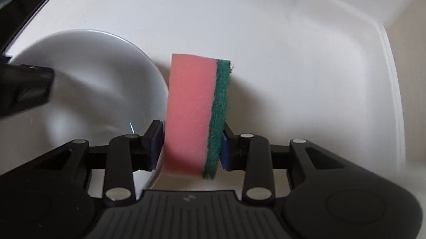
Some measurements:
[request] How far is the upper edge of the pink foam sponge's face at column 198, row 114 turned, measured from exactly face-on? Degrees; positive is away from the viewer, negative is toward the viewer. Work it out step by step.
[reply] Normal (right, down, forward): (0.03, 0.20, -0.98)
Result: -10
